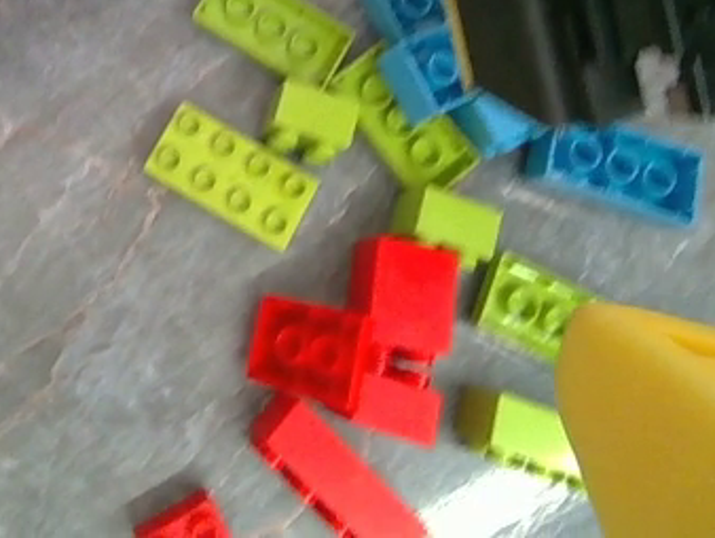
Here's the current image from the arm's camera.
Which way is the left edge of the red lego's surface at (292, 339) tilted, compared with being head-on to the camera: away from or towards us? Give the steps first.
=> Normal (right, down, forward): x=-0.46, y=-0.14, z=-0.88
Result: Away from us.
